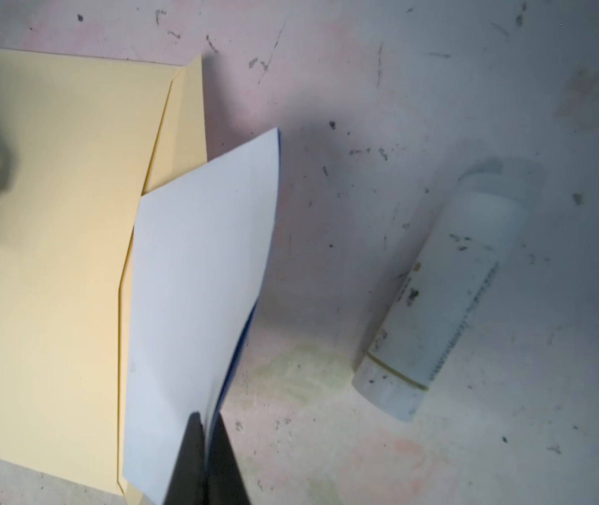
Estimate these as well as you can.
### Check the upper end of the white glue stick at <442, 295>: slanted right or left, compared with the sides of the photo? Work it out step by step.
Ends: upper <520, 159>; lower <377, 407>
Result: Right.

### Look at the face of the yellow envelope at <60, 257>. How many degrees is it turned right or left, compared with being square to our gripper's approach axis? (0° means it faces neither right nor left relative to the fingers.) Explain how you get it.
Normal (right, down, forward): x=0.18, y=0.02, z=-0.98
Fingers: x=-0.30, y=-0.42, z=0.86
Result: Left by 10 deg.

